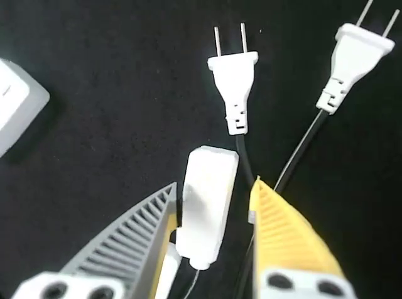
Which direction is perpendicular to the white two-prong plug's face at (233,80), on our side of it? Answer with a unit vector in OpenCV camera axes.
[-0.09, 0.14, -0.99]
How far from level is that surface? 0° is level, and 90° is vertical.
5°
